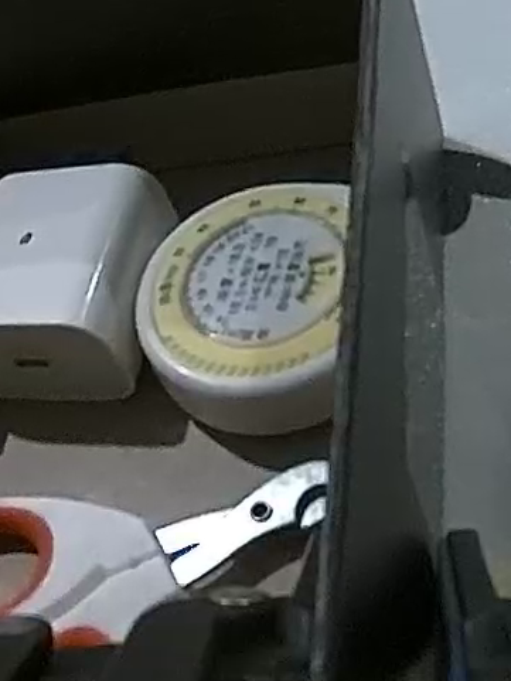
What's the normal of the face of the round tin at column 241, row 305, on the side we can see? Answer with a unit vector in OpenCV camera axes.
x=-0.26, y=-0.57, z=-0.78
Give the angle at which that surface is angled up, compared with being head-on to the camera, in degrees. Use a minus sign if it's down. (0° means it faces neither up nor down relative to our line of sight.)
39
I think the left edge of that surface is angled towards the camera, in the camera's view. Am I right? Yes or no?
no
